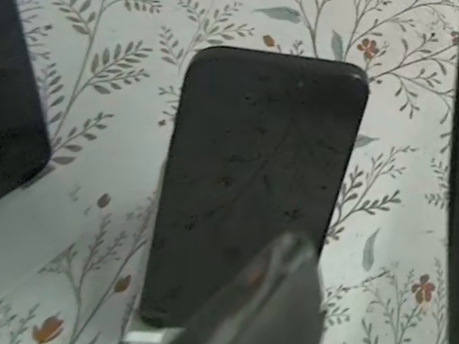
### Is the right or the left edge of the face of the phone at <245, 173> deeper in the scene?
left

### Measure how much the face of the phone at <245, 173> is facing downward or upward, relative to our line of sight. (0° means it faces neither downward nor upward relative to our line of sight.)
45° down

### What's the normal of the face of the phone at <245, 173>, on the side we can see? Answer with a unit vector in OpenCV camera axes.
[-0.12, 0.70, -0.70]

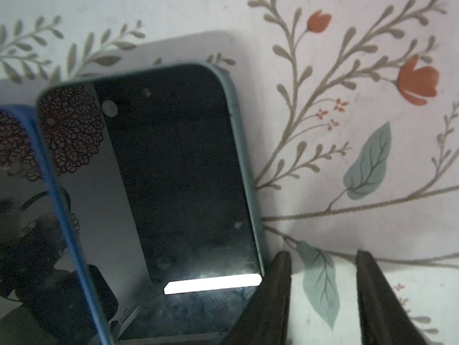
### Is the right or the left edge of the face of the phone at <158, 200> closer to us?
right

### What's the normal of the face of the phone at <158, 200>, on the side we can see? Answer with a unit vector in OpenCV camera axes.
[-0.39, 0.31, -0.87]

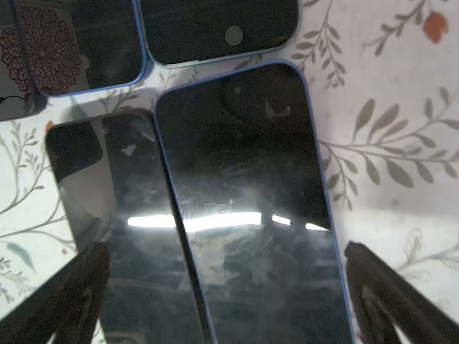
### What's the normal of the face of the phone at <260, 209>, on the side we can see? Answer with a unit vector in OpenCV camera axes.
[-0.25, 0.39, -0.88]

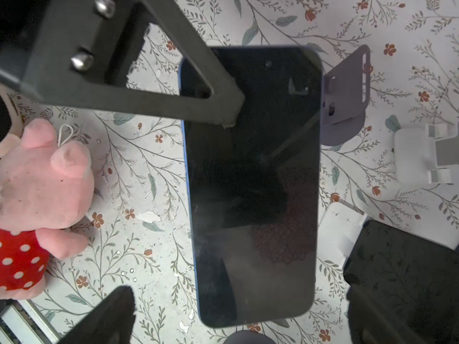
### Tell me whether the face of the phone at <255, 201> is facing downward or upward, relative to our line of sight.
down

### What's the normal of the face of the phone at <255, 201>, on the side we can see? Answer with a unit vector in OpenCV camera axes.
[0.06, 0.25, -0.97]

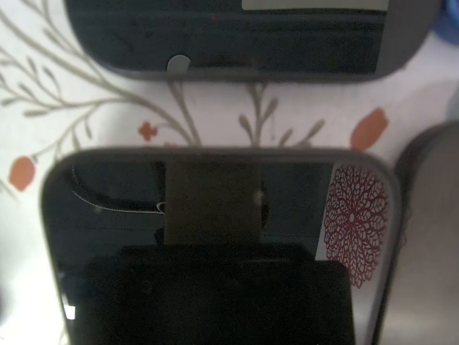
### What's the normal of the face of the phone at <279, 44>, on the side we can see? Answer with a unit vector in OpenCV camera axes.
[0.01, 0.15, -0.99]

